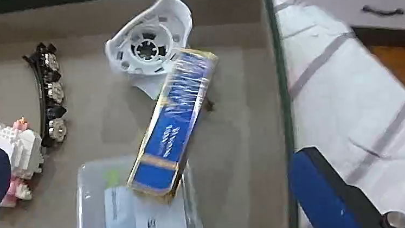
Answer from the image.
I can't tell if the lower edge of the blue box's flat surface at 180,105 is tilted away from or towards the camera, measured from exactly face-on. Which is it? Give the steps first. Normal (right, down, forward): x=0.12, y=-0.49, z=-0.86
Result: towards
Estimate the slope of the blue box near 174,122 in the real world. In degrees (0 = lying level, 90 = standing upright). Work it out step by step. Ends: upper 197,48; lower 149,195
Axis, lower to upper (right, down, forward): x=0.23, y=-0.84, z=0.48
Up: x=-0.11, y=-0.47, z=-0.88
Result: 3 degrees
